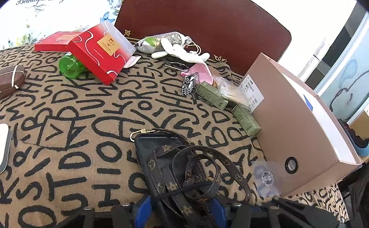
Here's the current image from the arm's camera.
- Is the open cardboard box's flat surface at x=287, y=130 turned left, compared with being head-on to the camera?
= yes
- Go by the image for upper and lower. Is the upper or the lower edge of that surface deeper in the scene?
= upper
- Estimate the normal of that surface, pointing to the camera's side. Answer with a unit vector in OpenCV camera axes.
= [-0.93, -0.14, -0.35]
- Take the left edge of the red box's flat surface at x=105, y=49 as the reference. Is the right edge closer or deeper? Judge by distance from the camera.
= deeper
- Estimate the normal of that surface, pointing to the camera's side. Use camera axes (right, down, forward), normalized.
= [0.84, -0.38, -0.39]
